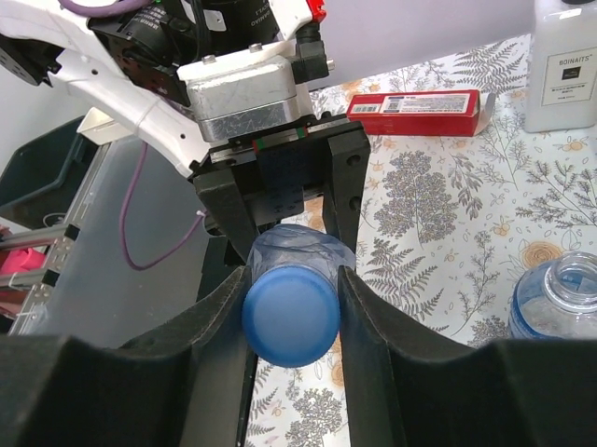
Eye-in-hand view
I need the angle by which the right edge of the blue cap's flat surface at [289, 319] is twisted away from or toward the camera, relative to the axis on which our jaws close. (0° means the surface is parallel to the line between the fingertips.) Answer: Toward the camera by 1°.
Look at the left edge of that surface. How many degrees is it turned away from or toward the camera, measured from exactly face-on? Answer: Away from the camera by 2°.
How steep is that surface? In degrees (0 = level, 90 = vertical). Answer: 36°.
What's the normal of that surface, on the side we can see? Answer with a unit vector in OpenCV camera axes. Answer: (-0.02, -0.06, -1.00)
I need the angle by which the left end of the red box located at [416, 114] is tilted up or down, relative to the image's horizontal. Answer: Down by 3°.
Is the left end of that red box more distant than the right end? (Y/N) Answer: Y
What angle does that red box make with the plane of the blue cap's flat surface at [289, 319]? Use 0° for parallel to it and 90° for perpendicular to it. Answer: 30°.
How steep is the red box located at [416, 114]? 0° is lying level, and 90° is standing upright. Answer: 1°.
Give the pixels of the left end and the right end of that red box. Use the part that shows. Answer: [347, 117] and [492, 111]
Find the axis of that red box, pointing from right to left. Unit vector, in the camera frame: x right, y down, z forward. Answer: (-0.84, -0.11, 0.53)
